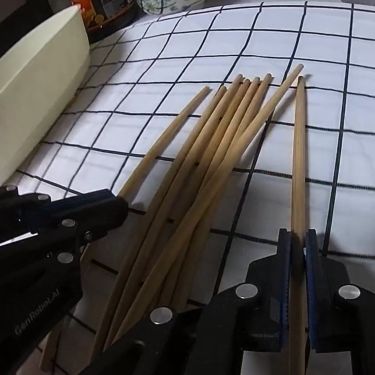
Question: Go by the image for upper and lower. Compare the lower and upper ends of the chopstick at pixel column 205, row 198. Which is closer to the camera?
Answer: The lower end

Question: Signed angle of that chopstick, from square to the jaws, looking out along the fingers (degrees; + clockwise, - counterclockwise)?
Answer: 33

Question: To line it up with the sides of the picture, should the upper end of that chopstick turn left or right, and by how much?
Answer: Turn it 33 degrees left

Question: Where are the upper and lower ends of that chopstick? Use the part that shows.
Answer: column 302, row 65 and column 123, row 338

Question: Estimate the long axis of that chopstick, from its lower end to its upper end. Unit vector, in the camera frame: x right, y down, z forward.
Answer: (0.56, -0.78, 0.28)

